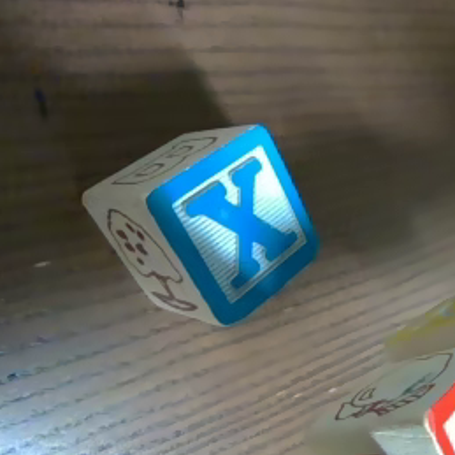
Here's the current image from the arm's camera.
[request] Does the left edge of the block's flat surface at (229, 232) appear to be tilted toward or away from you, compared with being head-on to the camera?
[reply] Toward.
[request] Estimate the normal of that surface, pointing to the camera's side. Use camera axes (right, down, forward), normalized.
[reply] (0.51, 0.03, -0.86)
